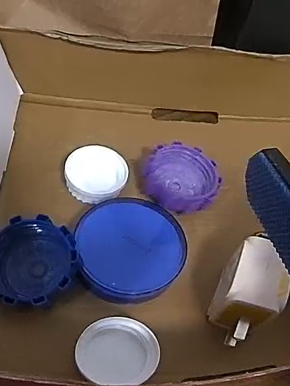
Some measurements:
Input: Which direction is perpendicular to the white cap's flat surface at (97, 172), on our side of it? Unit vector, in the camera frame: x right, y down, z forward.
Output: (0.21, -0.54, -0.81)
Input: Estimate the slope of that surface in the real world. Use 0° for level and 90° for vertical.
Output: 2 degrees
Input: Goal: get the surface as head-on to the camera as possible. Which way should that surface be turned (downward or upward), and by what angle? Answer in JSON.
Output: {"turn": "down", "degrees": 36}
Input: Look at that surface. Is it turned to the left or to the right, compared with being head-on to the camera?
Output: Right
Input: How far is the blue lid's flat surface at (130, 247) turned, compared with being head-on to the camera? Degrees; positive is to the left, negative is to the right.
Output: -13
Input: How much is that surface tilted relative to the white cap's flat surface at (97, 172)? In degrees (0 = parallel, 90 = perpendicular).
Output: 1 degree
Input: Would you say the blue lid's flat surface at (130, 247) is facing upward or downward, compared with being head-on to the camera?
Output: Up
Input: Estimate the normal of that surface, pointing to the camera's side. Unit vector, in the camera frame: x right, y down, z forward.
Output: (0.22, -0.56, -0.80)
